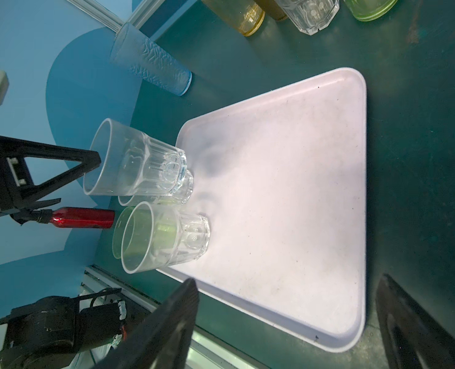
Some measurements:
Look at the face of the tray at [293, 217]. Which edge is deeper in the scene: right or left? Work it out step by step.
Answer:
Normal (right, down, forward): (-0.75, -0.20, -0.63)
Result: The left edge
